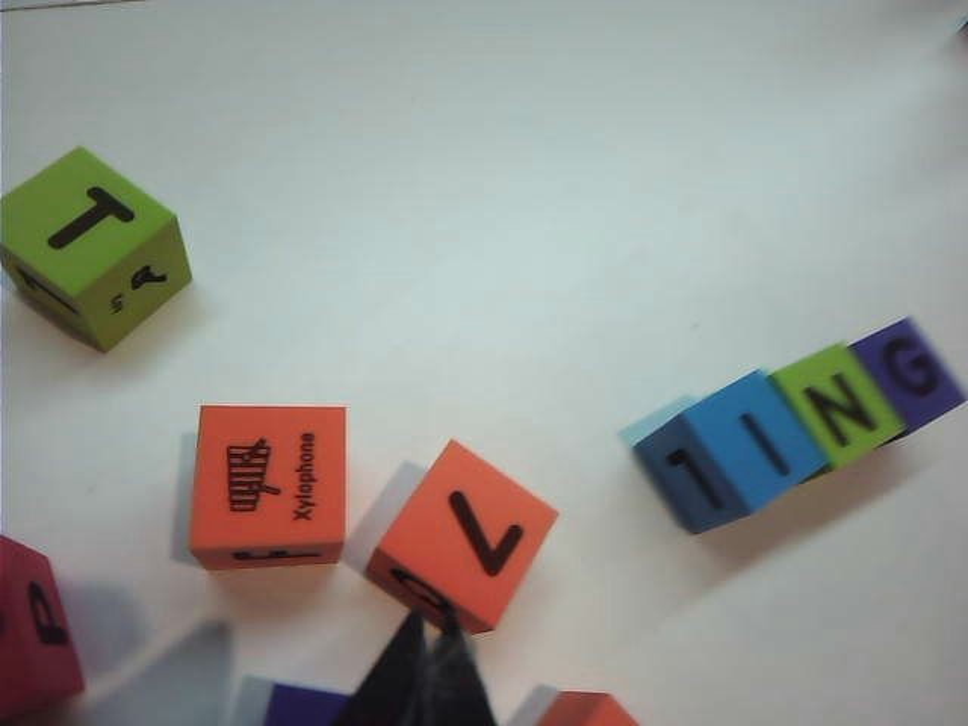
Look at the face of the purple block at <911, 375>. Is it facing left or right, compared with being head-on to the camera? Right.
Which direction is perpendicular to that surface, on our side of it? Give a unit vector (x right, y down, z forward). x=0.24, y=-0.42, z=-0.88
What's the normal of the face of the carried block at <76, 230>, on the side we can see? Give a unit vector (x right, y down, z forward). x=0.25, y=-0.40, z=-0.88
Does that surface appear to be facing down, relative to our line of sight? No.
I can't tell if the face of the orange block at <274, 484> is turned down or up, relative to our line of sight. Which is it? Up.
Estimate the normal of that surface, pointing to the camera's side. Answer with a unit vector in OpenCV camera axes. x=0.23, y=-0.40, z=-0.89
